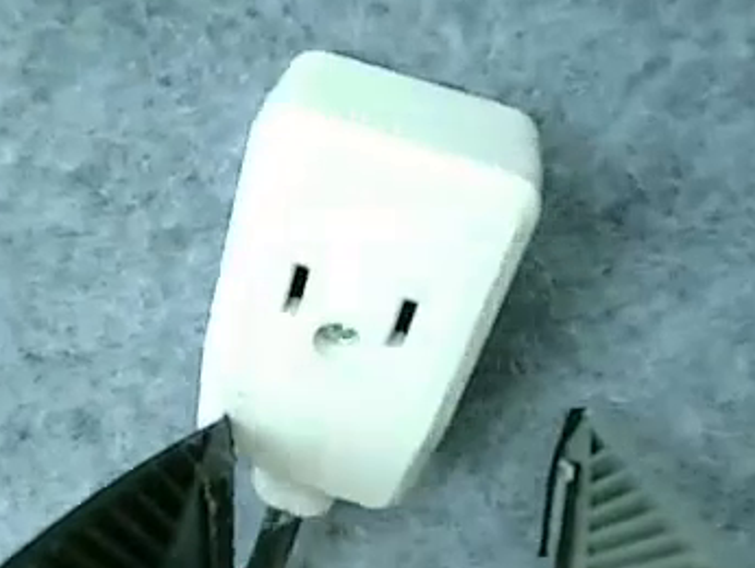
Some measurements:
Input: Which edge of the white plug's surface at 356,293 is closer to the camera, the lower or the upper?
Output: the upper edge
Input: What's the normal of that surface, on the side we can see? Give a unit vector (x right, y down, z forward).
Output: x=-0.08, y=0.56, z=-0.82
